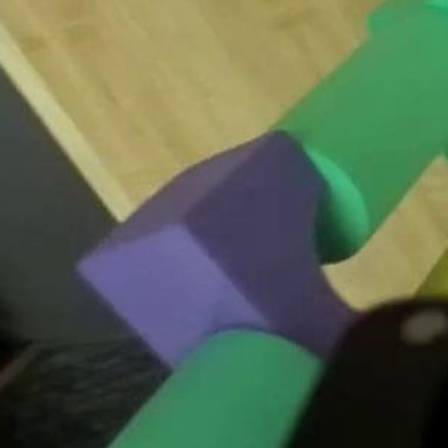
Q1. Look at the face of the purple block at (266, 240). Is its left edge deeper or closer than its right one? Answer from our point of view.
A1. closer

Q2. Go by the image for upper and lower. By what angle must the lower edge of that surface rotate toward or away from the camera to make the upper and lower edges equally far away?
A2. turn it away from the camera by 14°

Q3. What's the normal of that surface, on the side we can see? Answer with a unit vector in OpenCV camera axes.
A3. [0.64, -0.19, -0.74]

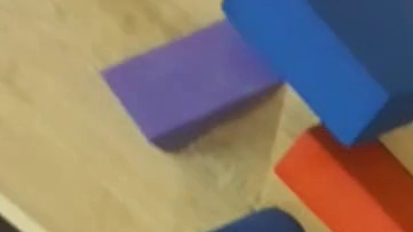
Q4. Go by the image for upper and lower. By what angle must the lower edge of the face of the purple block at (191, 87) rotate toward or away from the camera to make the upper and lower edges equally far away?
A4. turn it away from the camera by 14°

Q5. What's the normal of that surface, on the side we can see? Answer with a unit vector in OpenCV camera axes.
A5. [-0.11, -0.21, -0.97]

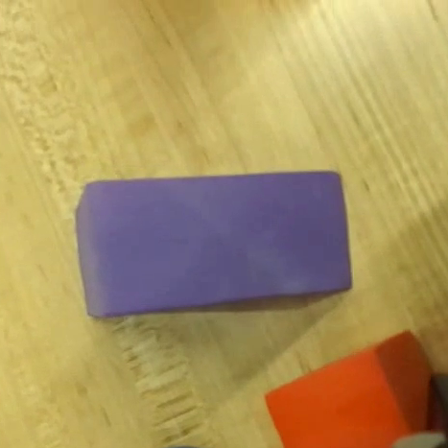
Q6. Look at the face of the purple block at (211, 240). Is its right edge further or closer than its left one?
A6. further

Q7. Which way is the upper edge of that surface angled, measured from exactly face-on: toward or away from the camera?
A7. away from the camera

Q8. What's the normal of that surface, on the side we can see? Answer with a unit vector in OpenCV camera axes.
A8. [0.20, -0.17, -0.97]

